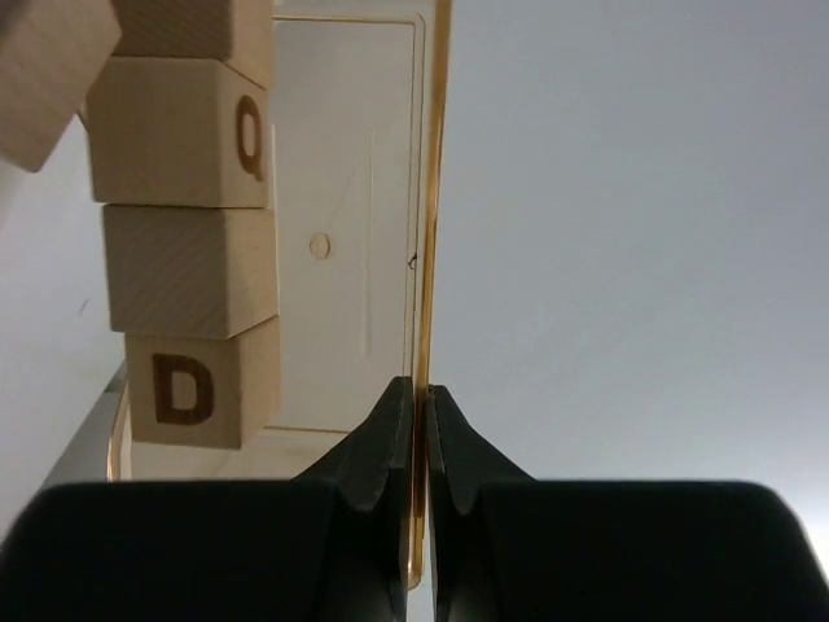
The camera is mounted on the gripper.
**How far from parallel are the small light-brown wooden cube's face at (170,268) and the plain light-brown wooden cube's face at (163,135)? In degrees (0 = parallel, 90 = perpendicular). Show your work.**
Normal (right, down, forward): [0.04, 0.26, -0.96]
Other normal: [0.02, 0.27, -0.96]
Result: 1 degree

